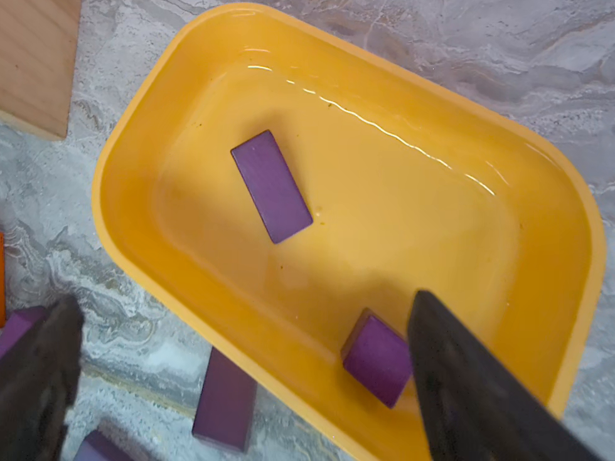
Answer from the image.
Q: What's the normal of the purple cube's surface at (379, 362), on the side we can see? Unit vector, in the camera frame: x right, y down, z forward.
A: x=-0.05, y=-0.03, z=-1.00
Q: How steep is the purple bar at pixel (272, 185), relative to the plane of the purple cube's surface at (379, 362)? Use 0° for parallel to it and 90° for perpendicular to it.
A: 13 degrees
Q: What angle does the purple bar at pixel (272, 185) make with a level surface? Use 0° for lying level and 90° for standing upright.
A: 14 degrees
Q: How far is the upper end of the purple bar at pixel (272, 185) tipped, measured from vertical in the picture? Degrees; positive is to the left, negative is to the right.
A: 24
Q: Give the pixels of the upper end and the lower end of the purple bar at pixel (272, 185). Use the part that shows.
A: (251, 138) and (294, 234)
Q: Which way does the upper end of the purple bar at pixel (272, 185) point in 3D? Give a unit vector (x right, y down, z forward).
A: x=-0.43, y=-0.89, z=-0.18
